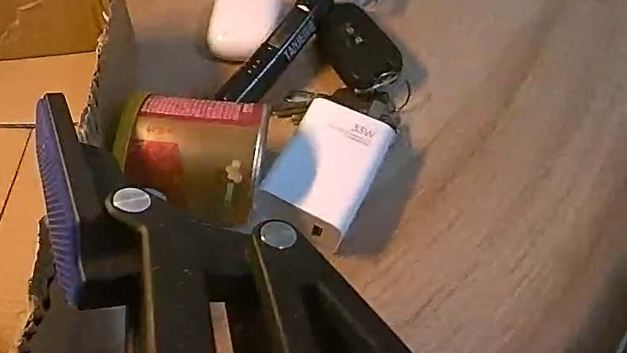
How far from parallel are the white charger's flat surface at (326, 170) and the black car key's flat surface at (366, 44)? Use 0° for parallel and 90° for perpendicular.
2 deg

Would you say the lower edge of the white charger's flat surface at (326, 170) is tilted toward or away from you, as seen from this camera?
toward

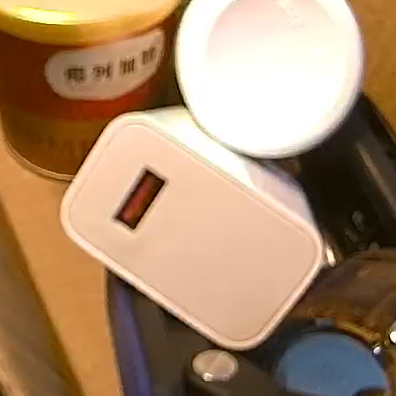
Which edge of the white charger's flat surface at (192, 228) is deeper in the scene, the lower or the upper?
lower

